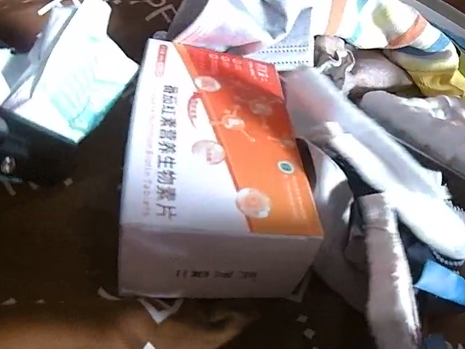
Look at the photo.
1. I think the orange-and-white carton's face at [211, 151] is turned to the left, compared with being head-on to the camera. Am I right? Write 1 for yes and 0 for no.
0
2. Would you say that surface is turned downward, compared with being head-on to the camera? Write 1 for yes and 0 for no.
0
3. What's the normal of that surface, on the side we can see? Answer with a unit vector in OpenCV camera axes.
(0.26, -0.69, -0.68)
